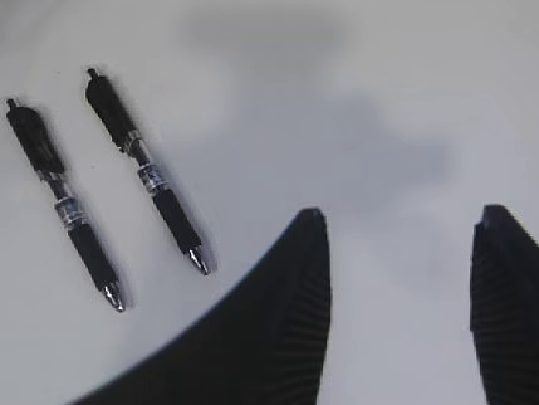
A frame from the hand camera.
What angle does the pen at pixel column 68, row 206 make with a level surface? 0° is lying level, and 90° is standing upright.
1°
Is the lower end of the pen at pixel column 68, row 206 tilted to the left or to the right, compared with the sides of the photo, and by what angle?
to the right by 26°
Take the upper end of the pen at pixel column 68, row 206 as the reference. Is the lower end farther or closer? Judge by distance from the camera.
closer
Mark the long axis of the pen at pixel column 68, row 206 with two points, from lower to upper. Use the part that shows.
column 121, row 312 and column 14, row 97
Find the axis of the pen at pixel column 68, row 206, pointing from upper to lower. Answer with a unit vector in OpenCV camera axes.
[0.50, 0.83, -0.25]
